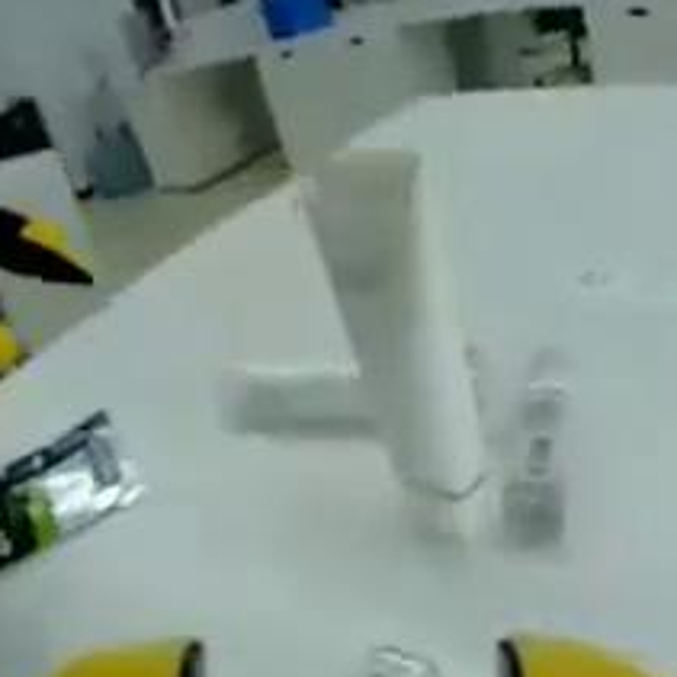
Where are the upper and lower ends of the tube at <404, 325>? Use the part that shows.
<360, 146> and <445, 506>
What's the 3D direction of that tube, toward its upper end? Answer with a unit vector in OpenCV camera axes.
x=-0.25, y=-0.84, z=-0.48
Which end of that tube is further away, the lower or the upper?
Lower
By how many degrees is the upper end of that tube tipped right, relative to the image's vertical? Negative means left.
-13
